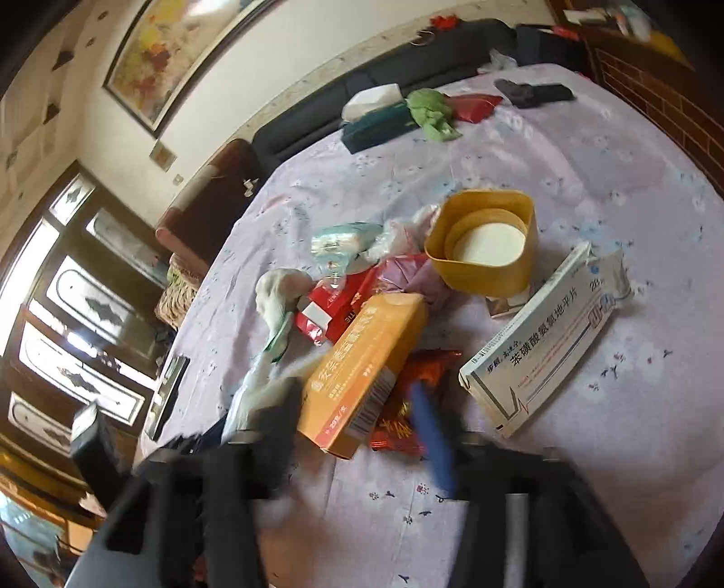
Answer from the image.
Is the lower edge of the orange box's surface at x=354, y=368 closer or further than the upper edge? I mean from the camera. Closer.
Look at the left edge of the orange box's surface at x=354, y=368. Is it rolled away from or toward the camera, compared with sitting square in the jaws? Away from the camera.
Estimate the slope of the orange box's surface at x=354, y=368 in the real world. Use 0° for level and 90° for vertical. 8°.
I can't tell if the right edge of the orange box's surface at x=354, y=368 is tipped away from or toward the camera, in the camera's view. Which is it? Toward the camera.
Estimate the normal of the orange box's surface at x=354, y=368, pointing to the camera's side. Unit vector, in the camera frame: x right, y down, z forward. [-0.48, -0.65, -0.59]
